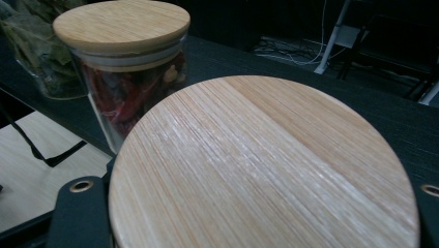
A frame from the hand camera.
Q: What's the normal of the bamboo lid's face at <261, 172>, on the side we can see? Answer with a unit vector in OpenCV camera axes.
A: x=-0.04, y=-0.68, z=-0.74
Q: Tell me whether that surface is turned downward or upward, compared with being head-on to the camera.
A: up
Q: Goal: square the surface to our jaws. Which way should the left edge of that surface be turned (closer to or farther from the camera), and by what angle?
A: turn it 3 deg closer to the camera
